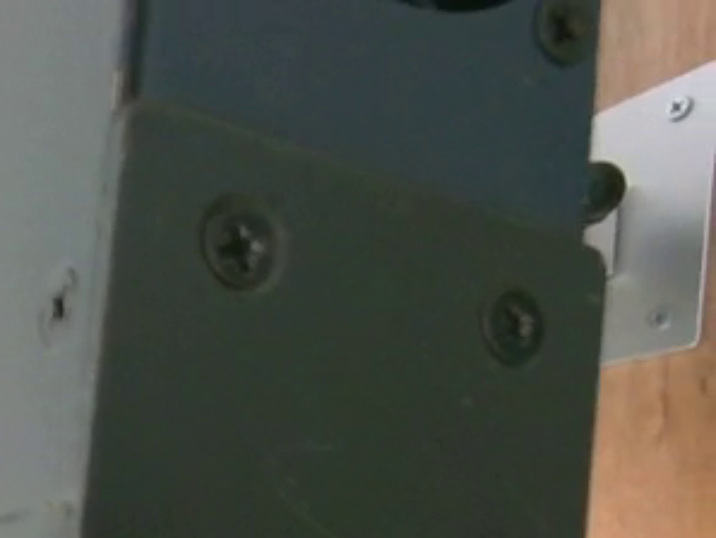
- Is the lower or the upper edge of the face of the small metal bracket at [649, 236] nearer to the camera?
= lower
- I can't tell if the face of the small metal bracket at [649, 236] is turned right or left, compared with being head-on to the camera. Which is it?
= left
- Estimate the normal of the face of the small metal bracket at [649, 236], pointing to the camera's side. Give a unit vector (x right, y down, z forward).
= [-0.71, -0.26, -0.65]
